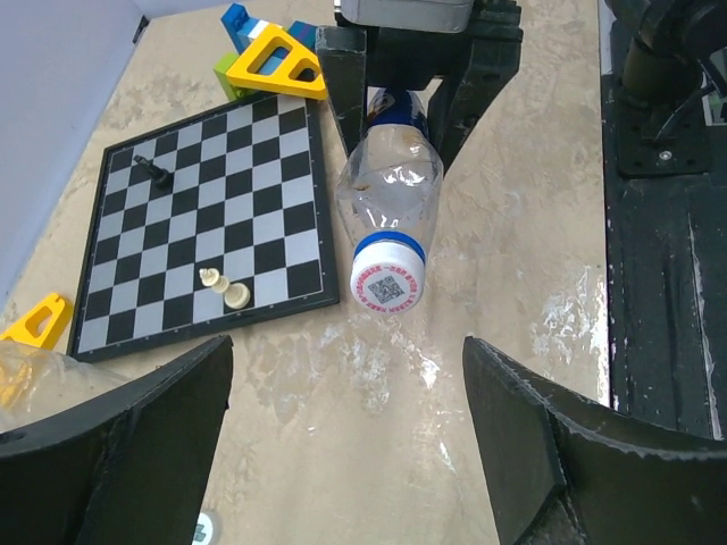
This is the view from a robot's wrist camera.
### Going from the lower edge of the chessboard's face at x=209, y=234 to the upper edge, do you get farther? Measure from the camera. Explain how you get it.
Normal (right, down, forward): (-0.29, -0.41, -0.86)
Result: yes

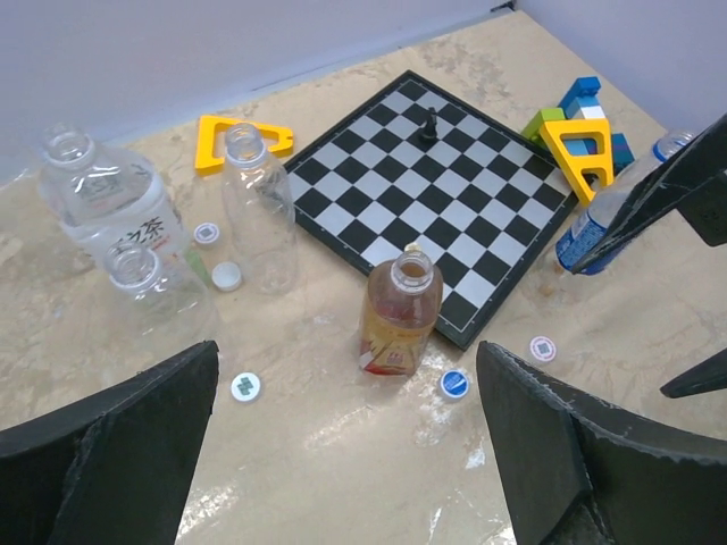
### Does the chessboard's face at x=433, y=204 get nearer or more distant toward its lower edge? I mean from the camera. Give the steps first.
Normal (right, down, forward): (0.06, -0.48, -0.88)
Result: nearer

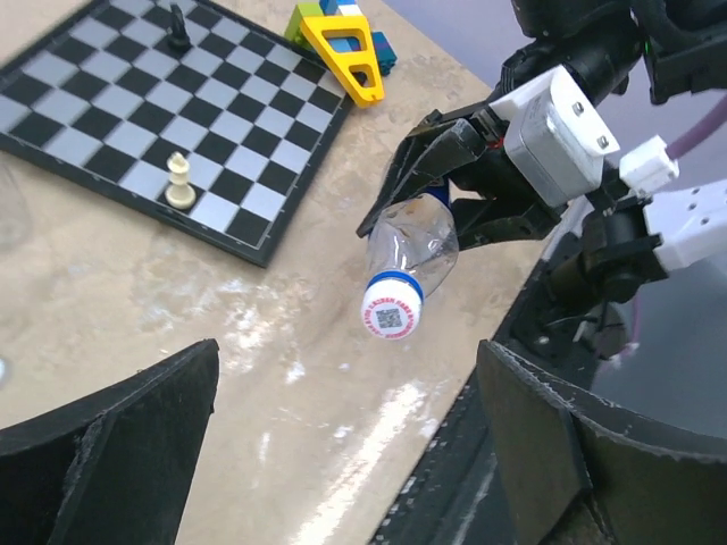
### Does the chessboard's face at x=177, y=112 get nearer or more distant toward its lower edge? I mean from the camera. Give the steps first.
Normal (right, down, forward): (0.30, -0.44, -0.85)
Result: nearer

